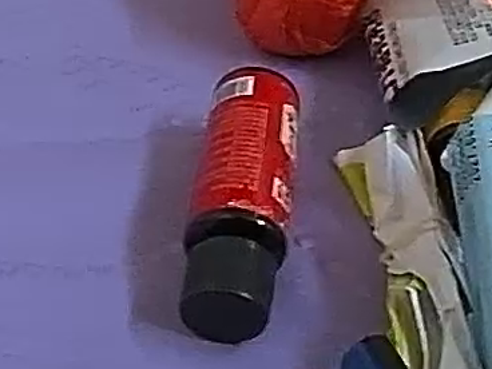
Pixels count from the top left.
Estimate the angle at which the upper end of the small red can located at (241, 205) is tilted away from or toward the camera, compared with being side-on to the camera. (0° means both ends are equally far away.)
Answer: 38° away from the camera
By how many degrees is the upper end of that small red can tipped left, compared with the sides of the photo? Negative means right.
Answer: -9
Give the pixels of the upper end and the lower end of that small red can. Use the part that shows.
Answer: (262, 67) and (217, 342)
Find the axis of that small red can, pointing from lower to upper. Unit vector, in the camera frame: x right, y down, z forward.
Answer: (0.12, -0.77, 0.62)
